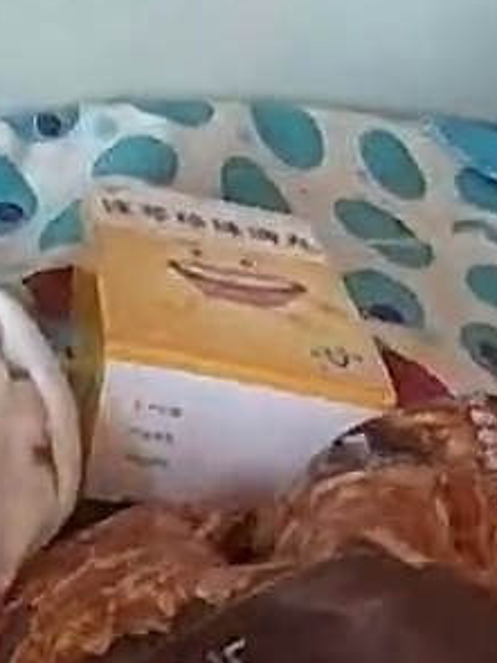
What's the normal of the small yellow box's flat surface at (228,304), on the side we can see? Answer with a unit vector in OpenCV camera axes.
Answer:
[0.23, -0.89, -0.39]
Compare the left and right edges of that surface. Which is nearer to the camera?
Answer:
left
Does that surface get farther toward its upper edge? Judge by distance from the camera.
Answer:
yes
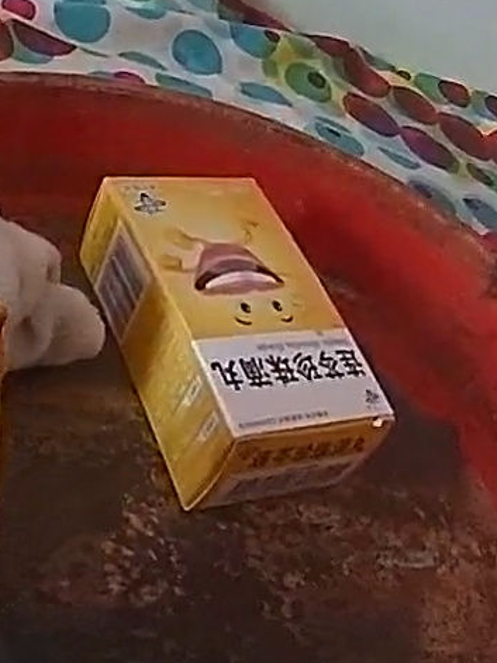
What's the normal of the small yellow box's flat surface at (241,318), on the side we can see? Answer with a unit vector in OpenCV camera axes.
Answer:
[0.40, -0.65, -0.64]
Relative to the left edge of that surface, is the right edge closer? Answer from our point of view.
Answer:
no
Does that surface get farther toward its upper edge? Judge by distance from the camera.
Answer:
yes
